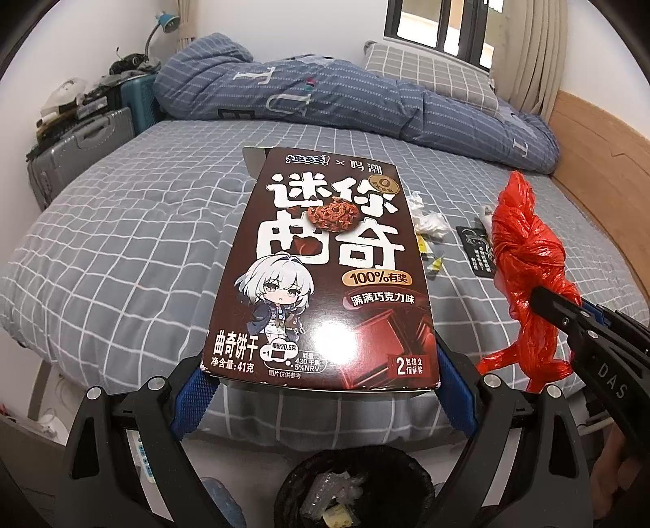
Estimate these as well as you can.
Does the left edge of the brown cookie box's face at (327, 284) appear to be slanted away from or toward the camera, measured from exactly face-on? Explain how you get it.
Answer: Normal (right, down, forward): x=0.11, y=-0.58, z=-0.81
Result: toward
